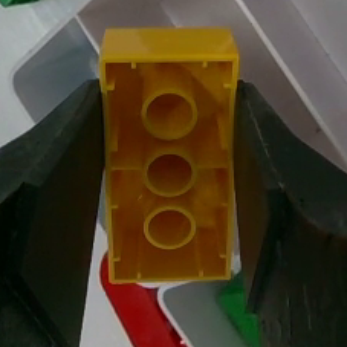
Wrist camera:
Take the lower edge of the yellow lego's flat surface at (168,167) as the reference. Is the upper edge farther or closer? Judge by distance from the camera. Closer
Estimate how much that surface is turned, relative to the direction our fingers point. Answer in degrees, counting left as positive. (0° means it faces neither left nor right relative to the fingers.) -4
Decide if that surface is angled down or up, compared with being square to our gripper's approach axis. Up
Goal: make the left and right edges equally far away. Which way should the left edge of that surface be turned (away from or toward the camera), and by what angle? Turn it away from the camera by 1 degree
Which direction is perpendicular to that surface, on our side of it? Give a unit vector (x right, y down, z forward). (0.03, 0.52, -0.85)
